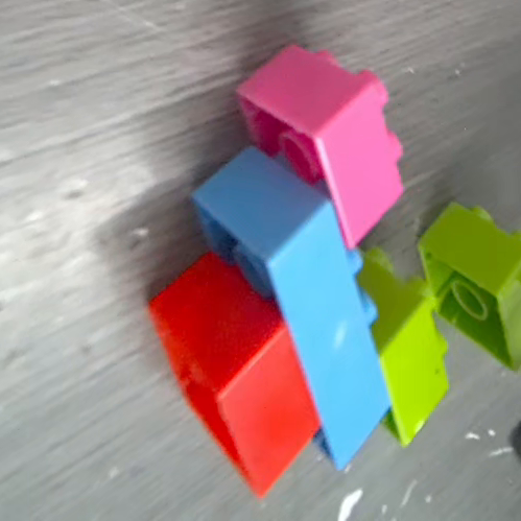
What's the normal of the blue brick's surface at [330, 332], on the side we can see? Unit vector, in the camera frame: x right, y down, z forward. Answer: (0.57, 0.42, -0.71)
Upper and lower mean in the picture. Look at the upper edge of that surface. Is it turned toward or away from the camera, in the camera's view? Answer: Toward
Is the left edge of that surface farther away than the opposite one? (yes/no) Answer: No
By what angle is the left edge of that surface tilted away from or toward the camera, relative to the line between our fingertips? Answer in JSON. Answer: {"direction": "toward", "degrees": 36}
